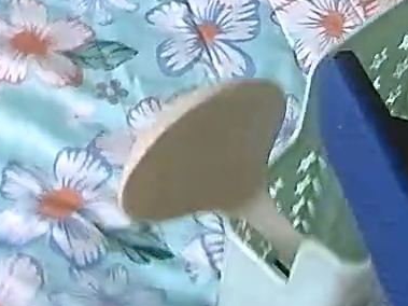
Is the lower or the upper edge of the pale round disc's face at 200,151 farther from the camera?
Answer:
Lower
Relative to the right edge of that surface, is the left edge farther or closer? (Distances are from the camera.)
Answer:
Closer
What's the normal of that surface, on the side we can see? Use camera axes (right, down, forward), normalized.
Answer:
x=0.60, y=0.64, z=-0.47
